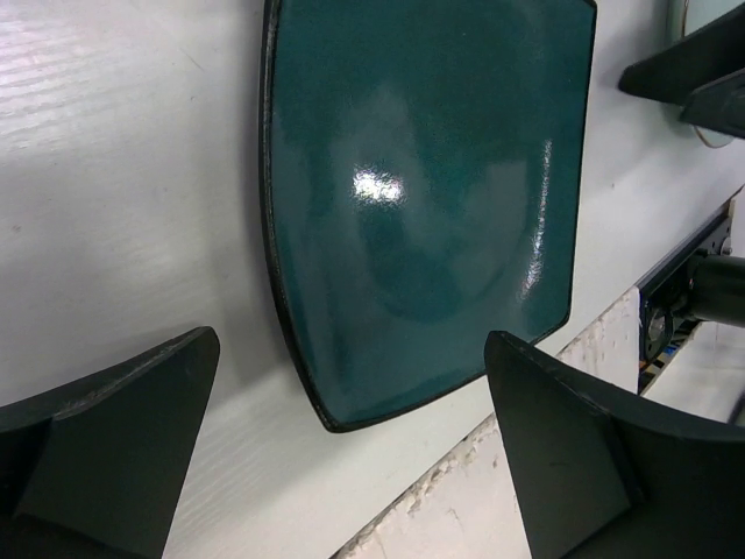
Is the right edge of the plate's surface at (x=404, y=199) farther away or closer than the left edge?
farther away

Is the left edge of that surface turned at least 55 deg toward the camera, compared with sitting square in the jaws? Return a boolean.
false

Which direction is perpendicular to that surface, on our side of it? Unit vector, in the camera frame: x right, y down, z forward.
x=0.62, y=0.17, z=-0.76

